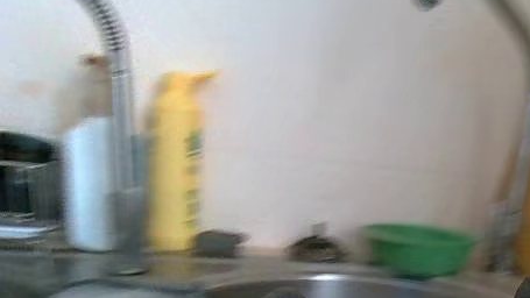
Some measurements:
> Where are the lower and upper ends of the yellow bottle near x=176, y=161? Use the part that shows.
x=173, y=253 and x=178, y=63
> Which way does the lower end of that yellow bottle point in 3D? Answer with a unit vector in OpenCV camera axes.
(-0.08, 1.00, -0.03)
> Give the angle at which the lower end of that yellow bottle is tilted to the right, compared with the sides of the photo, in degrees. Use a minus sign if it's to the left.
-1
